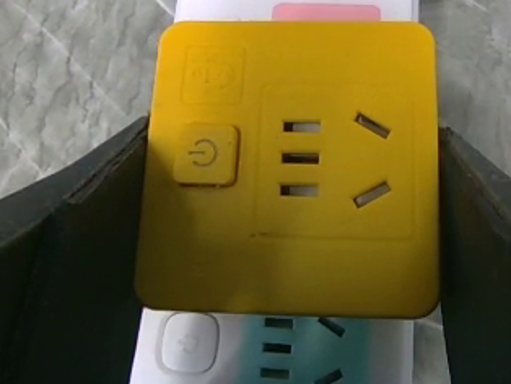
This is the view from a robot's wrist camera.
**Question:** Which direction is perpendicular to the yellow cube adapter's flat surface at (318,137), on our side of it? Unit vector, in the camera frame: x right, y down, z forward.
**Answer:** x=-0.16, y=-0.10, z=-0.98

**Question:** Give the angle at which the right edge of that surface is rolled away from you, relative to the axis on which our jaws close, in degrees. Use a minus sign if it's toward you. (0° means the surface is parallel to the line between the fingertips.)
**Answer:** -3

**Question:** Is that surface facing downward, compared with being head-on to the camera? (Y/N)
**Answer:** N

